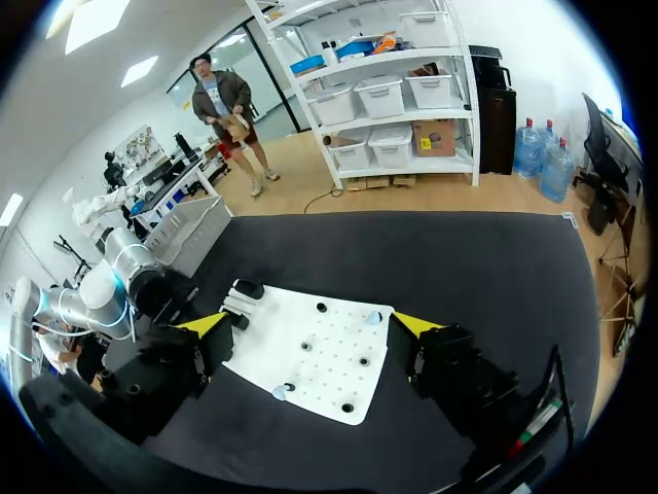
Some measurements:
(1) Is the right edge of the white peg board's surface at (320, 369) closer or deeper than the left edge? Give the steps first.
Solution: Normal (right, down, forward): x=-0.33, y=-0.62, z=-0.71
Result: closer
